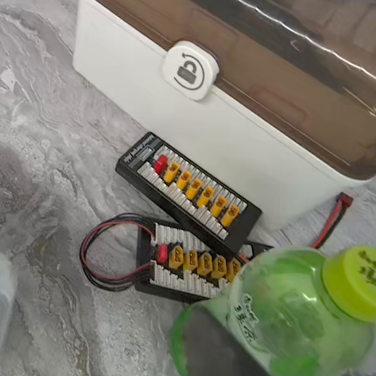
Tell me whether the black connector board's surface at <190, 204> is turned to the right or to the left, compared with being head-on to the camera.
right
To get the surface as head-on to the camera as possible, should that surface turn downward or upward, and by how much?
turn it down by 35°
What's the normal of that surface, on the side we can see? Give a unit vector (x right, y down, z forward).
[0.34, -0.57, -0.75]
